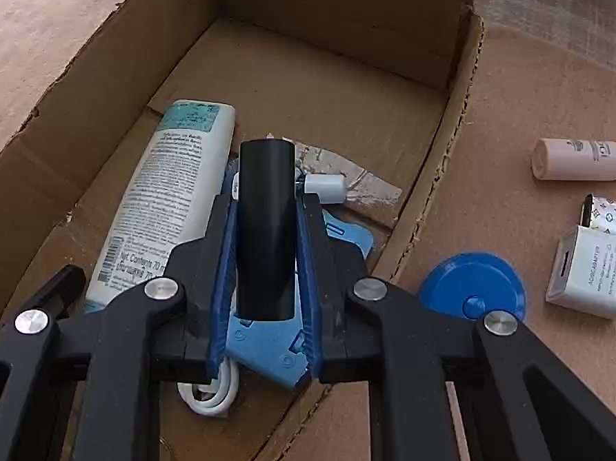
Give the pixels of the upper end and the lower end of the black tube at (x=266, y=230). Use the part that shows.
(x=269, y=138) and (x=262, y=320)
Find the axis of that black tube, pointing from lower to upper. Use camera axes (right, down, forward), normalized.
[0.03, -1.00, -0.01]
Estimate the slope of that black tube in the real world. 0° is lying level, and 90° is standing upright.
16 degrees
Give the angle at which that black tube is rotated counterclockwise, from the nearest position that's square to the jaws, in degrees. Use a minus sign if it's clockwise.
-3
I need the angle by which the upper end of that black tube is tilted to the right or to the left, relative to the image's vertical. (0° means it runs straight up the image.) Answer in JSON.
{"direction": "right", "degrees": 2}
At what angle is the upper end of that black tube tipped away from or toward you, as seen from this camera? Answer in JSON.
{"direction": "toward", "degrees": 1}
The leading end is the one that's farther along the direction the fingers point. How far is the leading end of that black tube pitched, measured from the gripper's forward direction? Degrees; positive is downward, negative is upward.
-58
